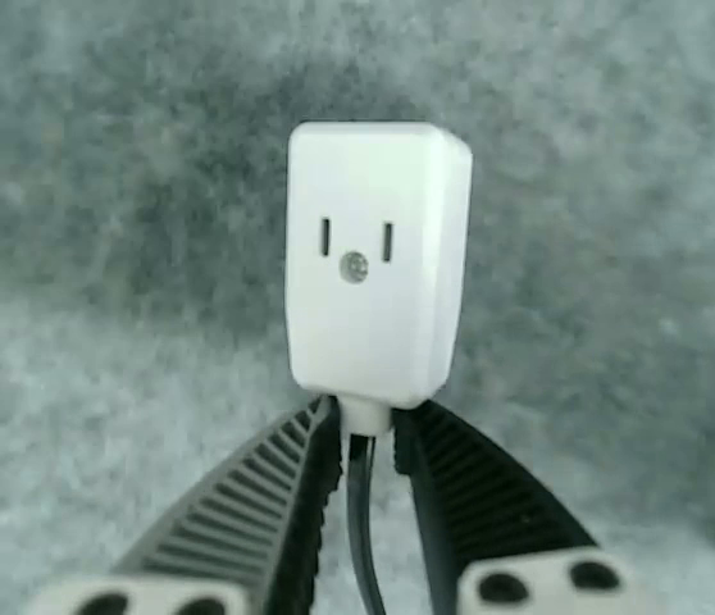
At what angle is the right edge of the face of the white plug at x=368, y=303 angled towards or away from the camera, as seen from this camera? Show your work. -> Normal (right, down, forward): (-0.37, 0.21, -0.91)
Result: towards the camera by 21°
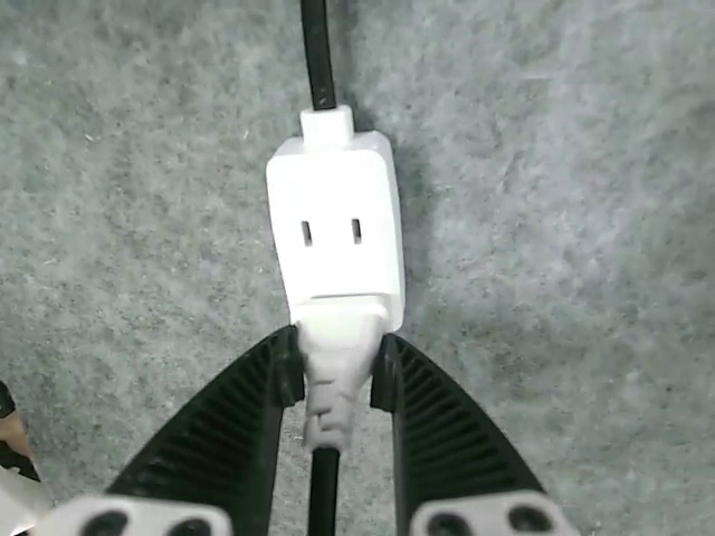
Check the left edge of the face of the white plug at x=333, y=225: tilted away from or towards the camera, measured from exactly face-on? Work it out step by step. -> Normal (right, down, forward): (-0.12, 0.47, -0.87)
Result: away from the camera
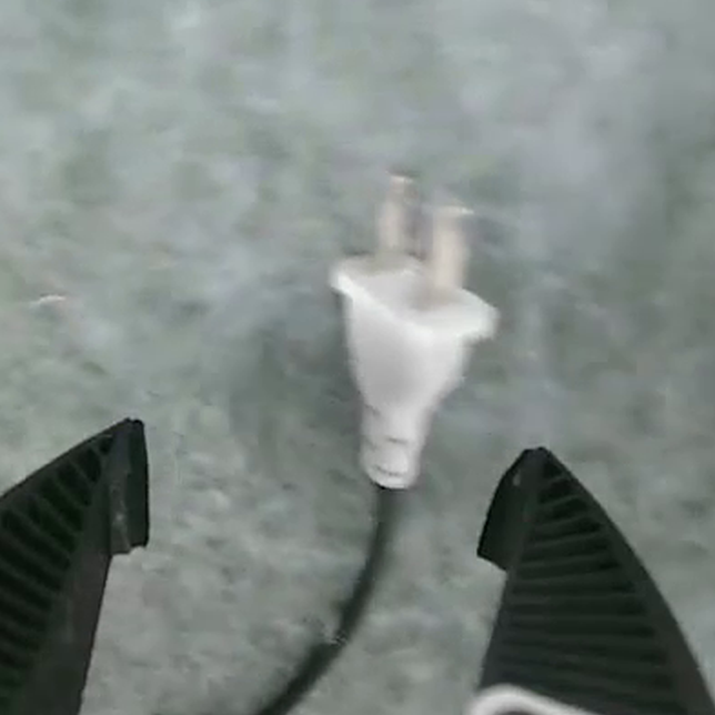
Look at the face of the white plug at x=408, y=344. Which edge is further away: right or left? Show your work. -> Normal (right, down, forward): (0.14, 0.46, -0.88)
Result: the right edge
